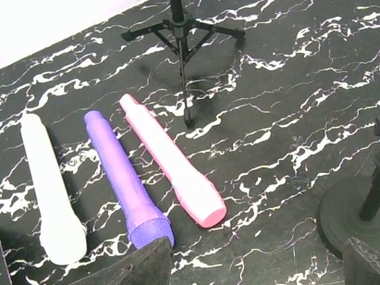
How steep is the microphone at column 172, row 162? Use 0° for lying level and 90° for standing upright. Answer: 5°
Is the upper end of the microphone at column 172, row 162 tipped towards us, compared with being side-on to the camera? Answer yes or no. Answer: no
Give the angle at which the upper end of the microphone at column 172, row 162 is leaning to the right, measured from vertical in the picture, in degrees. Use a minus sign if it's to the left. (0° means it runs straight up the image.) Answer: -37
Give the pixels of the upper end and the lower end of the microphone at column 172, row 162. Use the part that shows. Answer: column 123, row 95 and column 218, row 223
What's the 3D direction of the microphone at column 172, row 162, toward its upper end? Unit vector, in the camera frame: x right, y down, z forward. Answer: x=-0.48, y=-0.61, z=0.63
